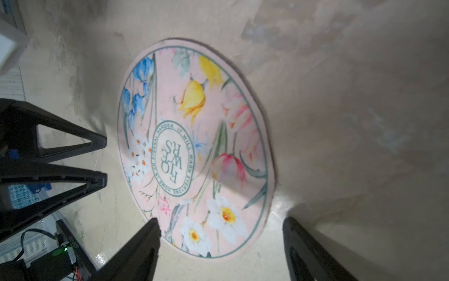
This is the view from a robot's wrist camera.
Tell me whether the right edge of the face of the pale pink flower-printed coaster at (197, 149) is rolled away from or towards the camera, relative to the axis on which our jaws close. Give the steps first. Normal (right, down, forward): (-0.50, 0.18, -0.85)
Line between the fingertips: (1.00, 0.01, 0.01)
Result: towards
